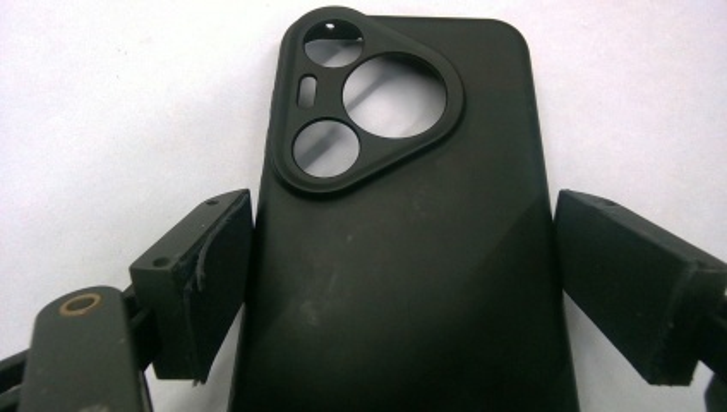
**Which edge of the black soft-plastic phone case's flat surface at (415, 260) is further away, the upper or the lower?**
The upper edge.

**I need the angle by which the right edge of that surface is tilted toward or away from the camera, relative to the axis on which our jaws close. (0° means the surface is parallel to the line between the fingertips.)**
1° away from the camera.

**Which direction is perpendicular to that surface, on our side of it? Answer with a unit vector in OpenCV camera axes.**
[0.01, -0.30, -0.95]

